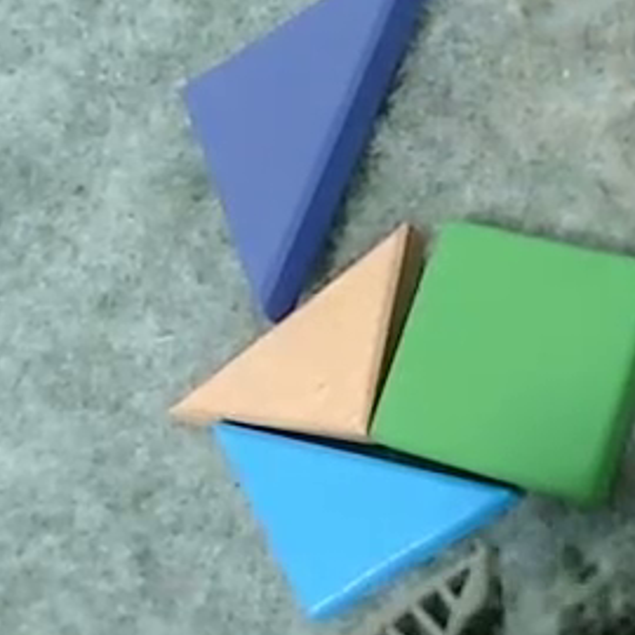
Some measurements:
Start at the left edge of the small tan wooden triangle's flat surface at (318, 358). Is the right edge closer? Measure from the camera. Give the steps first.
Normal (right, down, forward): x=-0.53, y=-0.35, z=-0.77
Result: yes
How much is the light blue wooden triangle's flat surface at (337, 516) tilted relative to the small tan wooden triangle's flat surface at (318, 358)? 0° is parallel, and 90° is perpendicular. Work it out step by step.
Normal (right, down, forward): x=-0.49, y=-0.32, z=-0.81
Other normal: x=-0.53, y=-0.35, z=-0.77
Result: 4°
